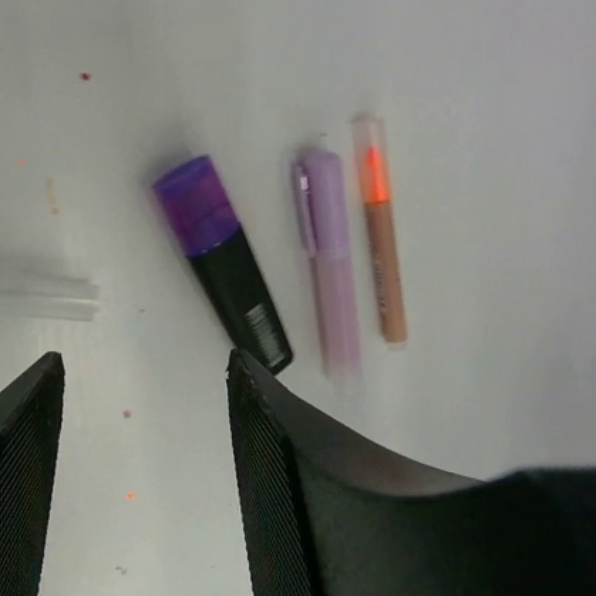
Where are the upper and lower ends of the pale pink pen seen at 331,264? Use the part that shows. 314,149 and 347,379
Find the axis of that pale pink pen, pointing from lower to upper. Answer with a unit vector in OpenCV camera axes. (-0.14, -0.91, -0.39)
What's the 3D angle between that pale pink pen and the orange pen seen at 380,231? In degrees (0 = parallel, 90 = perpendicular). 2°.
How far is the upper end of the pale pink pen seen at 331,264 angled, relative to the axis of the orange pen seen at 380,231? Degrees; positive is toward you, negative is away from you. 2
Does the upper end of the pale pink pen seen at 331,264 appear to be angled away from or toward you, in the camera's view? Toward me.
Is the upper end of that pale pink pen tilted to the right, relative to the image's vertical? No.
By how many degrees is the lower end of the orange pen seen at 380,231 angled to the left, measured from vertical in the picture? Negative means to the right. -7
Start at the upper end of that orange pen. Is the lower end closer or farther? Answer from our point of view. Farther.
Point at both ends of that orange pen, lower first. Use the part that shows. 394,345 and 365,114
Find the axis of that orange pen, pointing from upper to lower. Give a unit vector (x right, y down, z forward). (0.16, 0.92, 0.35)
